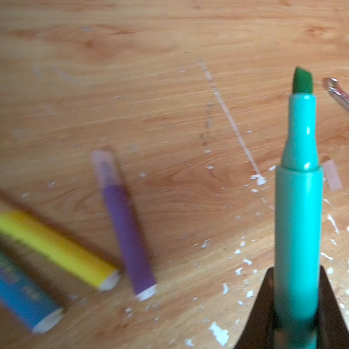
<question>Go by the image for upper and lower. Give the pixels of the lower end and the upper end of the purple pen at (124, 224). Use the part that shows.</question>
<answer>(149, 297) and (98, 149)</answer>
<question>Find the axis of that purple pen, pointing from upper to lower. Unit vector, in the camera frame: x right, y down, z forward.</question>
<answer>x=0.34, y=0.86, z=-0.38</answer>
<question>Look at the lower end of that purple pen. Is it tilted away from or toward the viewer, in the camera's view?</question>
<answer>toward</answer>
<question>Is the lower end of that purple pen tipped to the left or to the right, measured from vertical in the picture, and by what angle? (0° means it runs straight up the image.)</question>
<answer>right by 19°</answer>
